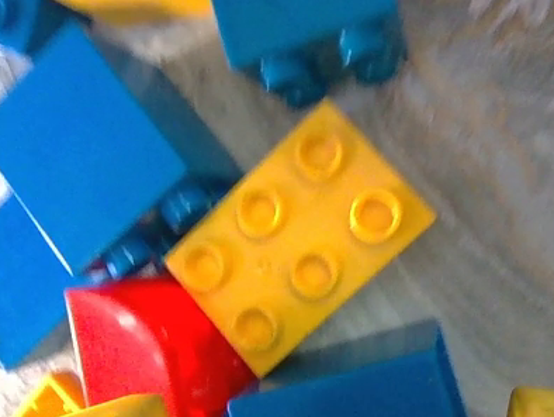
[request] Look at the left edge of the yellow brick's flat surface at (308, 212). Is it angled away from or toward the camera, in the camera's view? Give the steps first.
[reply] Normal (right, down, forward): (-0.29, -0.01, -0.96)
Result: away from the camera
